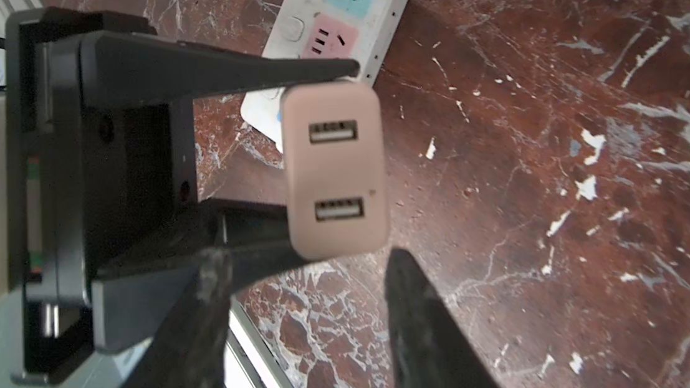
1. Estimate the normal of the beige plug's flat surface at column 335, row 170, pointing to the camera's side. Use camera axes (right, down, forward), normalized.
(0.11, 0.24, -0.97)
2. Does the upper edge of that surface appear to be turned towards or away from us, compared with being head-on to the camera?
Towards.
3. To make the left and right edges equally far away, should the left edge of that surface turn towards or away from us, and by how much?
Turn it away from us by 5°.
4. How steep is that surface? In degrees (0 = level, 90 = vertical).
31°.
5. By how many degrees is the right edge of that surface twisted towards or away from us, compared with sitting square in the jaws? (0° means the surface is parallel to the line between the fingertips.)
0°.
